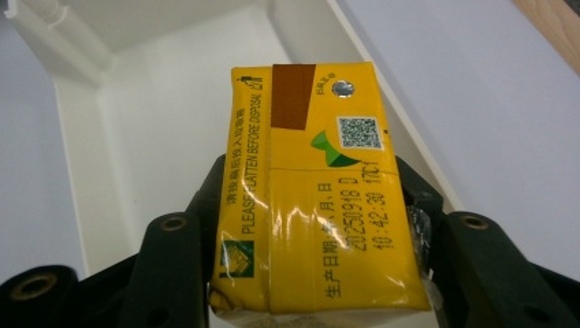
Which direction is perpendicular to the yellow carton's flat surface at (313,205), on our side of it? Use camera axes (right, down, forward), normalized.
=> x=-0.04, y=-0.44, z=-0.90
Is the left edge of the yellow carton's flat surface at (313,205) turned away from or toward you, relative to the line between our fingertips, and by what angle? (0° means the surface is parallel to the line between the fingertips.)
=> 3 degrees away
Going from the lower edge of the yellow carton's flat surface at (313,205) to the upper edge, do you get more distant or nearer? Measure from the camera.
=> more distant
